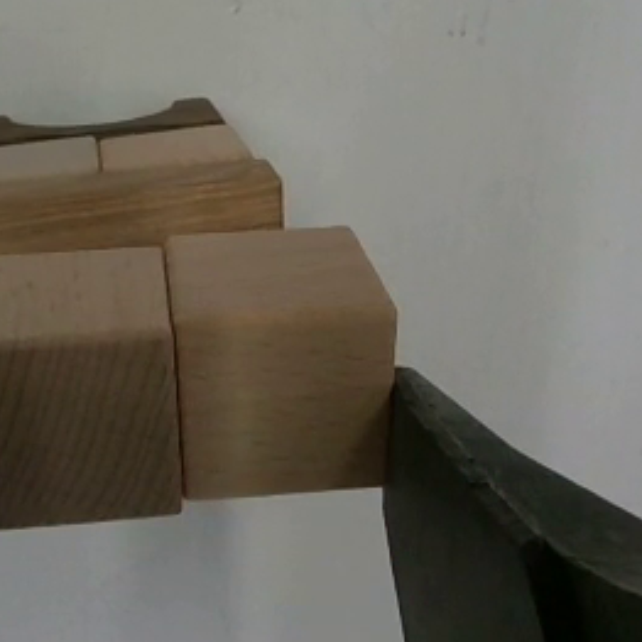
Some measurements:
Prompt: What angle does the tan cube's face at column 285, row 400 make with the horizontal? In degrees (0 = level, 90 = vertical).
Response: 2 deg

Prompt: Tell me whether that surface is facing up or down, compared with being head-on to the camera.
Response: down

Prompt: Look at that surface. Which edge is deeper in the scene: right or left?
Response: the right edge

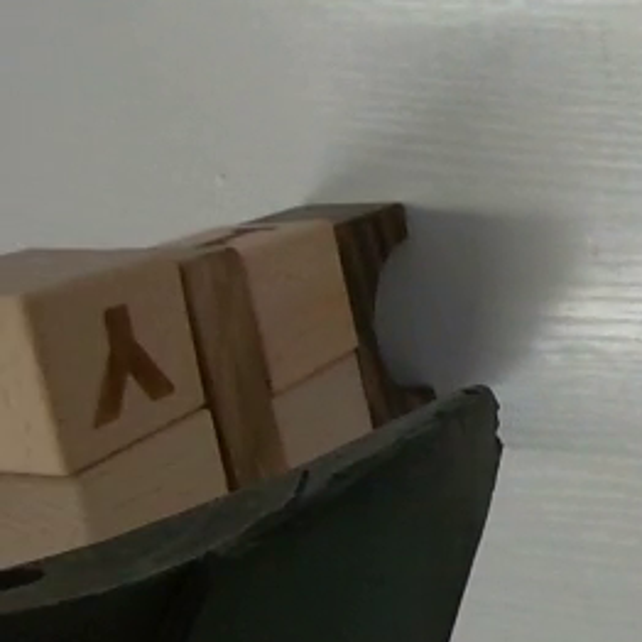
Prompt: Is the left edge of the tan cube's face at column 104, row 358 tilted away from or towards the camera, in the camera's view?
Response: towards the camera

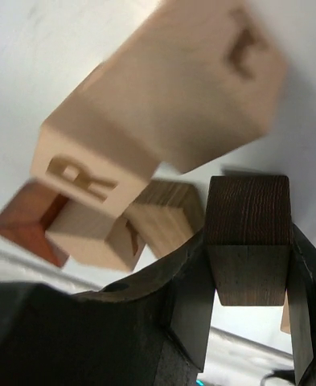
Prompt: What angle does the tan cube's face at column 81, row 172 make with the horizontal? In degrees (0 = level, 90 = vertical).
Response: 2 deg

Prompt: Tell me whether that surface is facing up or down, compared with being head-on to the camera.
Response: down

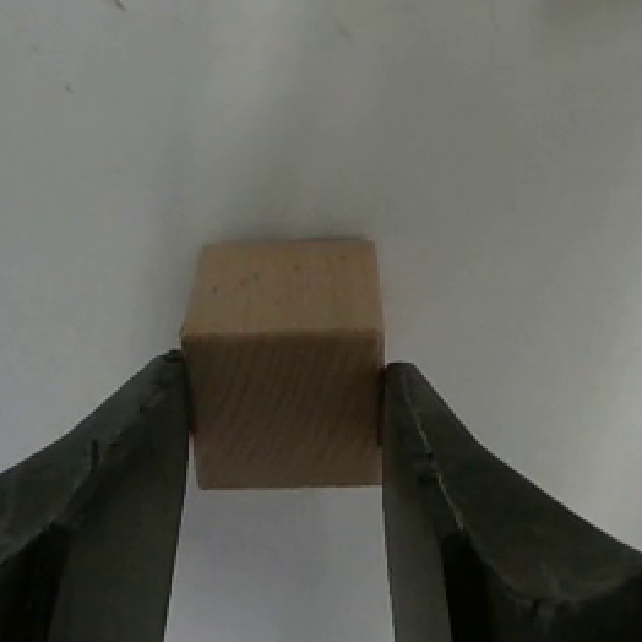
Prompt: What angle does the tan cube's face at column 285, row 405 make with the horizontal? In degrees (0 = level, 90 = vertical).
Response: 1 deg

